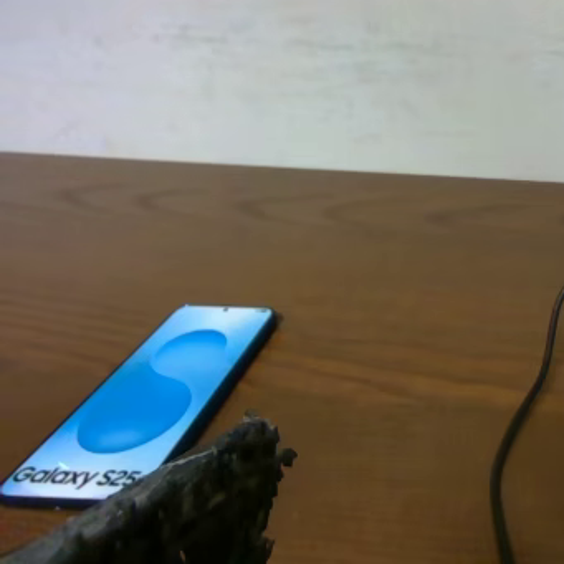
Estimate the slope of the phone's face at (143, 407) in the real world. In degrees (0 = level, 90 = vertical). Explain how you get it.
Normal (right, down, forward): (-0.22, -0.83, -0.51)
Up: (-0.20, -0.83, -0.52)
Result: 1 degree

